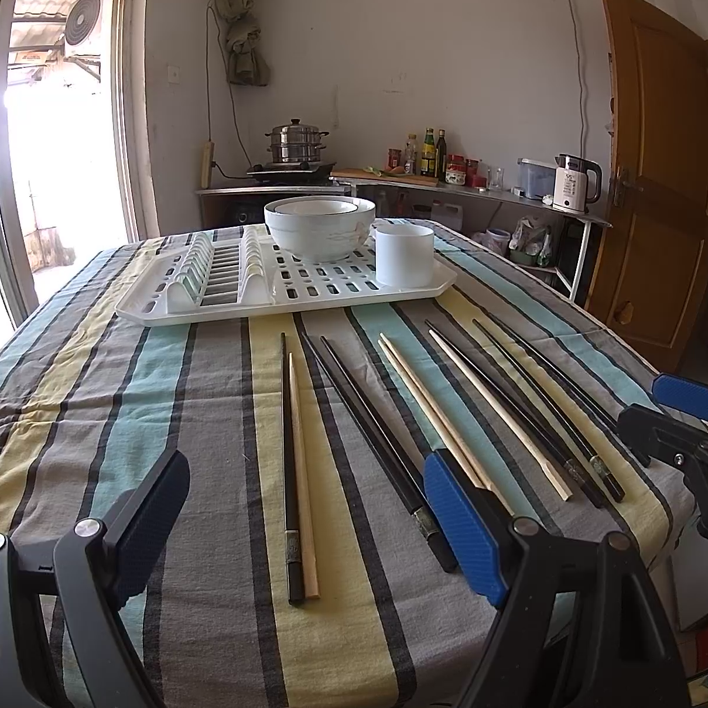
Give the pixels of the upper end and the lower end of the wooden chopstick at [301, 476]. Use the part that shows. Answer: [291, 352] and [312, 599]
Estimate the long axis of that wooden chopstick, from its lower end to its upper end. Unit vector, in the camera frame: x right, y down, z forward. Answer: [-0.18, -0.54, 0.82]
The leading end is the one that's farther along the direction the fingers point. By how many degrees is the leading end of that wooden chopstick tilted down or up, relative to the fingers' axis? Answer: 18 degrees up.
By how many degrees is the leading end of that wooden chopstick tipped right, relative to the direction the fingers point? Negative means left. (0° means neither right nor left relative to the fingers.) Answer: -4
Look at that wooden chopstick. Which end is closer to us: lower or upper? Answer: Lower.
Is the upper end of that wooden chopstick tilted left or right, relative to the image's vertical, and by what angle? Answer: 5 degrees left.
